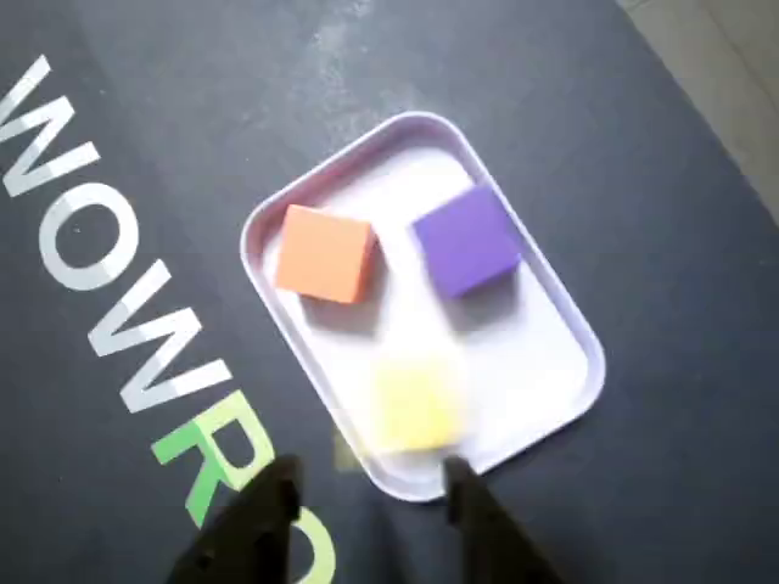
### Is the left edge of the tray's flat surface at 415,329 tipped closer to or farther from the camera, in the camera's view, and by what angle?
1° farther.

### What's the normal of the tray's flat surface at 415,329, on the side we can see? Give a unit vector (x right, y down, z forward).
[-0.08, -0.01, -1.00]

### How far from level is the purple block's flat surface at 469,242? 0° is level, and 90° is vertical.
4°.

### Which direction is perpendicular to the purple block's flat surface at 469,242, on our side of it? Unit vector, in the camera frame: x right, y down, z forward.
[-0.13, -0.02, -0.99]

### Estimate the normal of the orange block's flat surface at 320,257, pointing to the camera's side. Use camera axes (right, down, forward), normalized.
[-0.05, -0.01, -1.00]

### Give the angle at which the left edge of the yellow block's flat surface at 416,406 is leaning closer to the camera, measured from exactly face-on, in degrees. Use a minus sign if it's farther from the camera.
-1

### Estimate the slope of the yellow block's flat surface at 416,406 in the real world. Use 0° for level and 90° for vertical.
1°.

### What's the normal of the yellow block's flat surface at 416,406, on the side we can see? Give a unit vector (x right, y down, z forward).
[-0.08, 0.00, -1.00]

